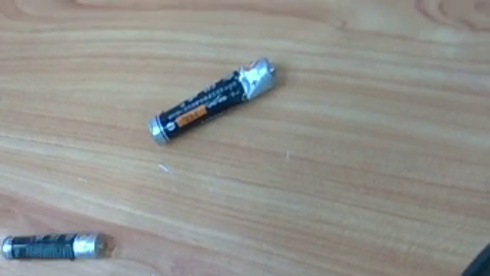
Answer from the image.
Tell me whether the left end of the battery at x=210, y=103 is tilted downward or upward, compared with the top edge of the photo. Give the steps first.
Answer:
Ends: left x=151, y=134; right x=275, y=68
Result: Downward.
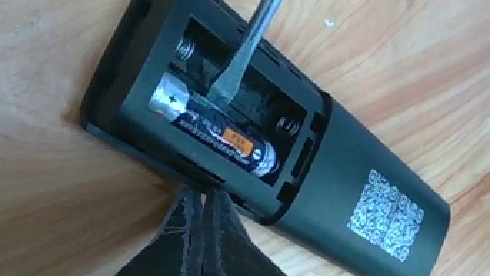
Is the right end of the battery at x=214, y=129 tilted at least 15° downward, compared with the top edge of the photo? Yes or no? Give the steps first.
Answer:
Ends: right x=274, y=168; left x=153, y=89
Result: Yes.
